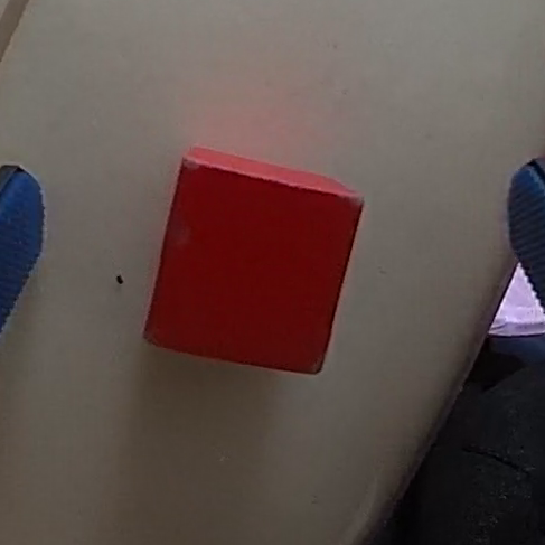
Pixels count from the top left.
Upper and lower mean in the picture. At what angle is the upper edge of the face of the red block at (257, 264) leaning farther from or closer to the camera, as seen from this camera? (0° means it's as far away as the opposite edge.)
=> closer by 15°
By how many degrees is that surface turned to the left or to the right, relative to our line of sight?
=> right by 7°
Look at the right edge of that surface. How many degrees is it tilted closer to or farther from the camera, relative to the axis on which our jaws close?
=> farther by 8°
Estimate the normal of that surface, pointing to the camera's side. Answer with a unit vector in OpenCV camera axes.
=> [0.14, 0.27, -0.95]
